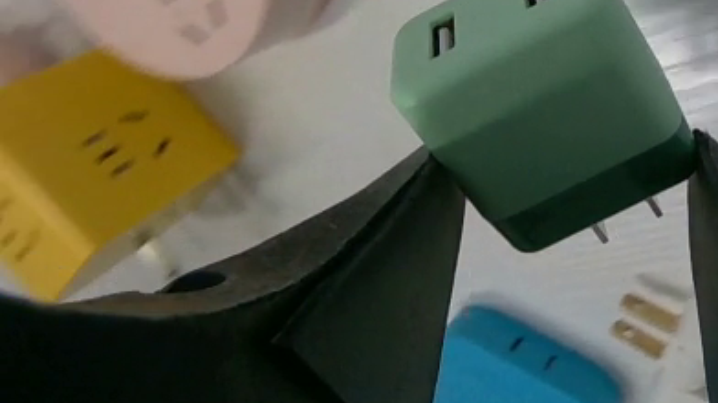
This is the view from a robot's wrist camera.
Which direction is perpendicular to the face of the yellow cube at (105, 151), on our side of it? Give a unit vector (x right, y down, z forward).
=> [0.43, -0.26, -0.86]
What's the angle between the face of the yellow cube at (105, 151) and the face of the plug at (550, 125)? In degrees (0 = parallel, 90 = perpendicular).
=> 66 degrees
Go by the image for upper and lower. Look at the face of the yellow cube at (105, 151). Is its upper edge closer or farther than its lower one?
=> farther
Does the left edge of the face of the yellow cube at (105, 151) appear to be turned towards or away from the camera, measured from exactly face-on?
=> towards the camera
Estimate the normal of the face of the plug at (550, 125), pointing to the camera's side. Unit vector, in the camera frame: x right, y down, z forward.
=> [-0.10, 0.68, -0.73]
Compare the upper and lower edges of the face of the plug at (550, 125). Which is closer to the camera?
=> the upper edge
